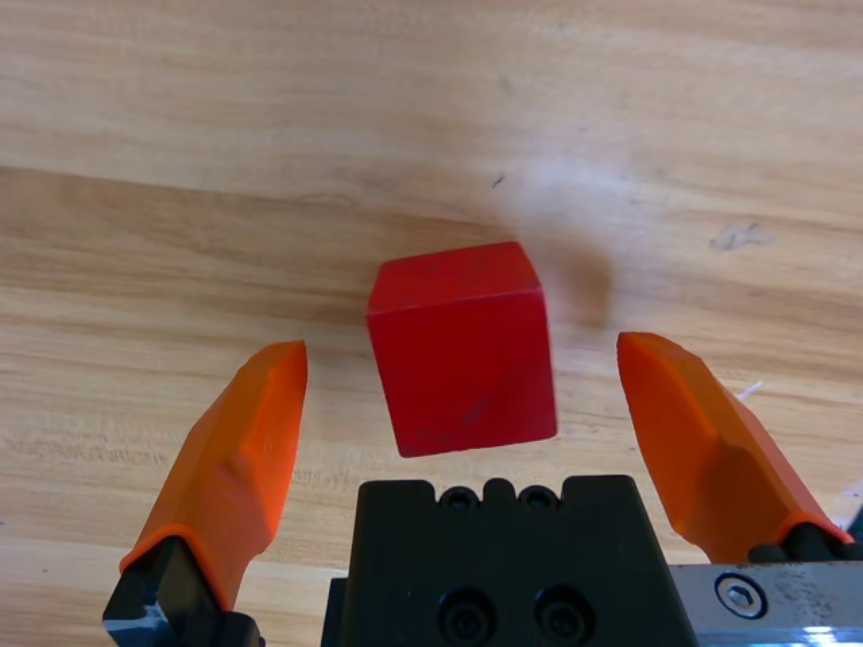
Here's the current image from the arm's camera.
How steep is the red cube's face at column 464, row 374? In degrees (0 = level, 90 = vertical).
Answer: 1°.
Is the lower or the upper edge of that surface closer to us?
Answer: Upper.
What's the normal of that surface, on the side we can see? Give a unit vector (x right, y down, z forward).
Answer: (-0.01, 0.38, -0.93)
